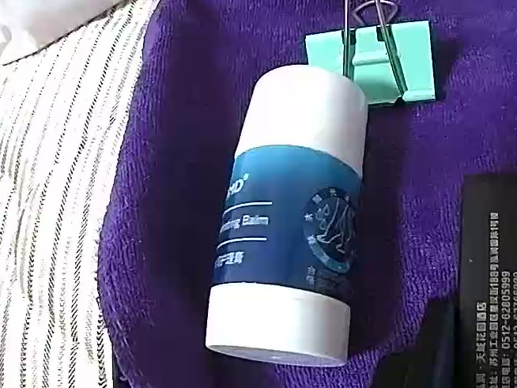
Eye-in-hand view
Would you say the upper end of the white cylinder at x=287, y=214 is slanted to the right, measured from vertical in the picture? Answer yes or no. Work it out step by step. Ends: upper x=316, y=67; lower x=270, y=362
Result: yes
